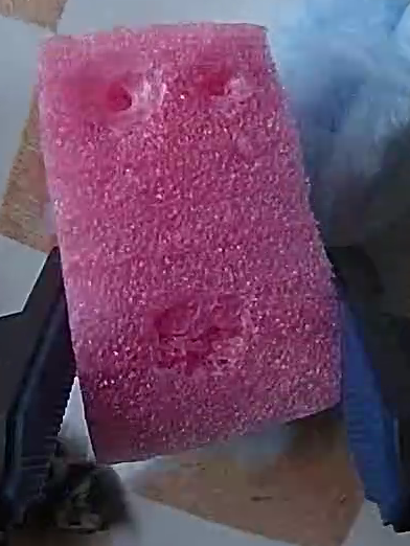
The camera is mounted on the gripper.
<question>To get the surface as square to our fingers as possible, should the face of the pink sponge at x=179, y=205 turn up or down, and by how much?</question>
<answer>turn it 38° down</answer>
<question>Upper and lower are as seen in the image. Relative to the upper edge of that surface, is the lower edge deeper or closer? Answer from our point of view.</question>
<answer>closer</answer>
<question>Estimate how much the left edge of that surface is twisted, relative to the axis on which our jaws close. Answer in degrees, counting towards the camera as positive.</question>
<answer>0</answer>
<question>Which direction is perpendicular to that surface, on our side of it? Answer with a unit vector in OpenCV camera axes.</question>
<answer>x=0.01, y=-0.13, z=-0.99</answer>
